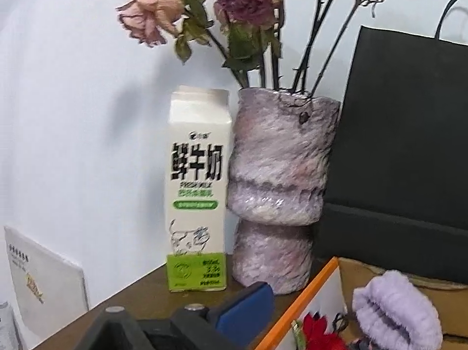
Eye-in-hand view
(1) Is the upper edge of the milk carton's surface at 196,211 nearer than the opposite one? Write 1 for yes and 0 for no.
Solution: 1
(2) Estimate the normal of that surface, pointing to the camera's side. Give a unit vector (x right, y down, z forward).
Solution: [0.17, 0.18, -0.97]
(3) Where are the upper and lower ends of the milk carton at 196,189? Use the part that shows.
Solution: 202,87 and 199,291
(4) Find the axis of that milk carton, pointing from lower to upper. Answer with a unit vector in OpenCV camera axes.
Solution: [0.04, -0.99, -0.15]
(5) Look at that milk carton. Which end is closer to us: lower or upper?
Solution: upper
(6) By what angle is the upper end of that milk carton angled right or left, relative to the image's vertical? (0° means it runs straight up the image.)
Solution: right by 1°
